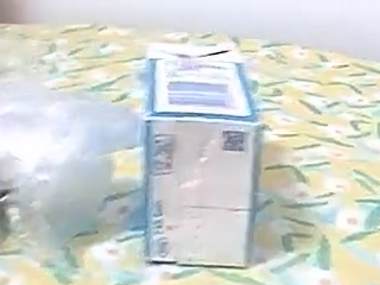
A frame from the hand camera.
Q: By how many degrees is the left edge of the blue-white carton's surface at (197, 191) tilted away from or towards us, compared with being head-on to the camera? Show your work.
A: Normal (right, down, forward): (0.01, 0.39, -0.92)
Result: towards us by 1 degree
